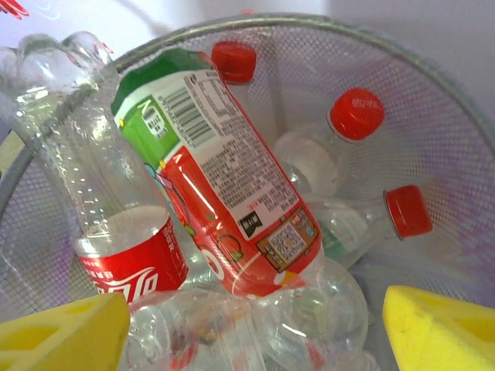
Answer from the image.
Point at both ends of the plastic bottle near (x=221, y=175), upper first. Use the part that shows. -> (x=151, y=59) and (x=286, y=283)
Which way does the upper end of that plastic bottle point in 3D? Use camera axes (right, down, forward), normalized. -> x=-0.52, y=-0.85, z=0.06
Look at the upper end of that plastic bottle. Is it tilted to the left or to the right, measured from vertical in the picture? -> To the left
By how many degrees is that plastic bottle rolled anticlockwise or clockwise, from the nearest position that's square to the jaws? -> Anticlockwise by 33 degrees
